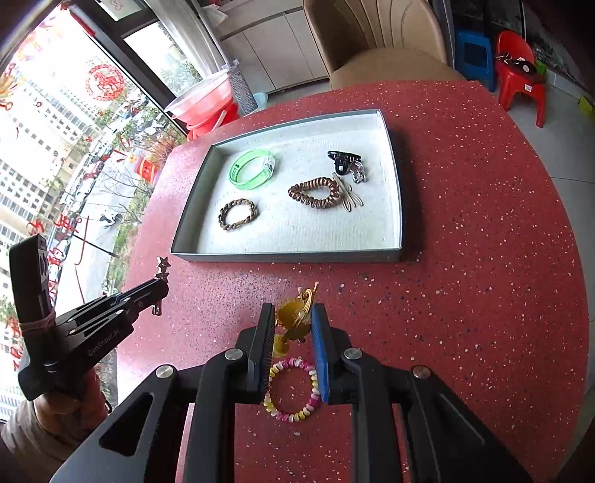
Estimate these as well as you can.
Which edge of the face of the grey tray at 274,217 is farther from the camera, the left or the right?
left

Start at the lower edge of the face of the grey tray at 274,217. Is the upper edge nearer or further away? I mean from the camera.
further away

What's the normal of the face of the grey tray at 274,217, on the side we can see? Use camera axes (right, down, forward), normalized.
(-0.34, -0.39, -0.86)

